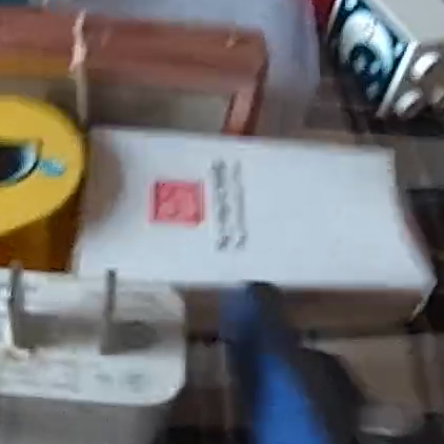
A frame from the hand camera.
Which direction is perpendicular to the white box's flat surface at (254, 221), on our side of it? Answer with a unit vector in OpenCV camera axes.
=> x=0.21, y=-0.54, z=-0.81
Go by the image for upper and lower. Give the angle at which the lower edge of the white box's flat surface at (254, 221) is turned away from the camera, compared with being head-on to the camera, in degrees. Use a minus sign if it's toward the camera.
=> -34
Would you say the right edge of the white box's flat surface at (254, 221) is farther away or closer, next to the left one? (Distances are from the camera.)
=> Farther away.
